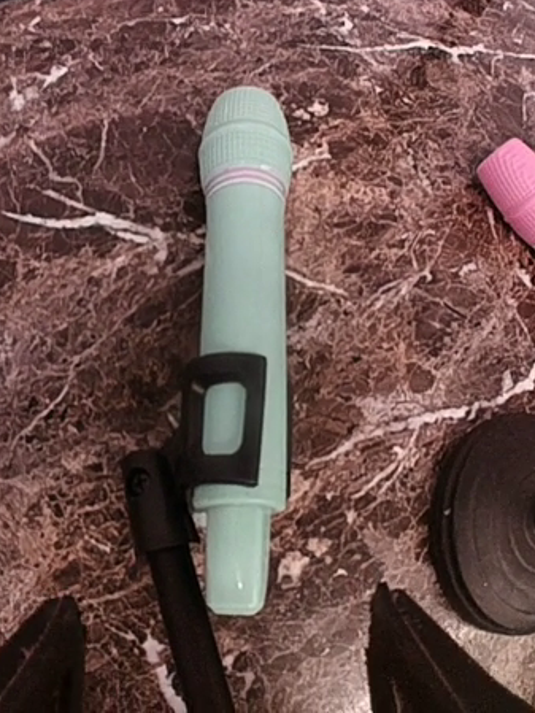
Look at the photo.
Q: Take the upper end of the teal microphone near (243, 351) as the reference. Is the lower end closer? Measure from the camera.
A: Yes.
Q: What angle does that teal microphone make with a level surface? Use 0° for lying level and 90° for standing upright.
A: 4 deg.
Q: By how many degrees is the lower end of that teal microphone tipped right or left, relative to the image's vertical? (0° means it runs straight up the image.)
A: 1 deg left.
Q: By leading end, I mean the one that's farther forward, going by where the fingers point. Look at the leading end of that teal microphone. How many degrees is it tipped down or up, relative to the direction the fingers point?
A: 41 deg up.
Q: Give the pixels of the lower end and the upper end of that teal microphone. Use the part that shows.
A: (235, 614) and (246, 88)
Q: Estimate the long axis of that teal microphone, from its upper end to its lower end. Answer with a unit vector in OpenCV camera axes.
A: (0.00, 0.92, -0.39)
